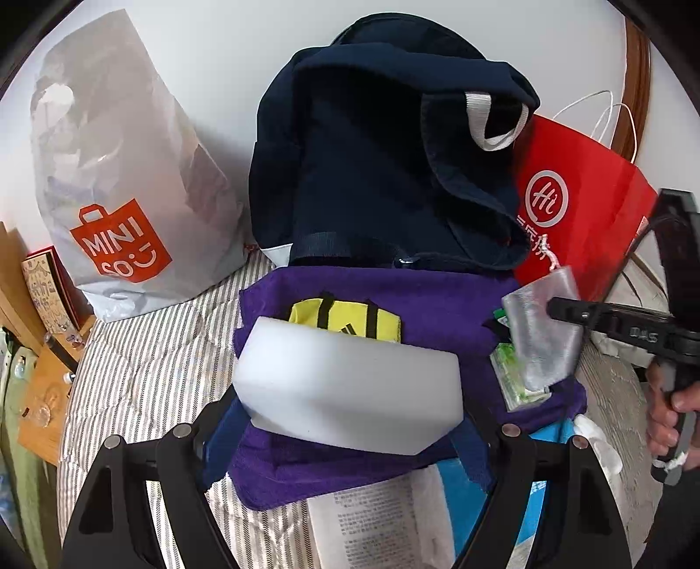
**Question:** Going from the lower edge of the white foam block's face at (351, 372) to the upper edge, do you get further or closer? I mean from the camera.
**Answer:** Further.

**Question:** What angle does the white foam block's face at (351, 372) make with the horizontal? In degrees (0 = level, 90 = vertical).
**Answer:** 5 degrees.

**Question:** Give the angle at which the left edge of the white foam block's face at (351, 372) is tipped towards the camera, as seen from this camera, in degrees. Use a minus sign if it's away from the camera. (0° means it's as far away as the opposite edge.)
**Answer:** 8

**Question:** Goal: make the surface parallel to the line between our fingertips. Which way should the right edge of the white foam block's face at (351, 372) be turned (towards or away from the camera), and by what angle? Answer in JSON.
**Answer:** {"turn": "towards", "degrees": 5}

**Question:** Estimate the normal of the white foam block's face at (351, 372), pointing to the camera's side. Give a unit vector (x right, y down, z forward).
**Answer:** [0.12, -0.66, -0.74]

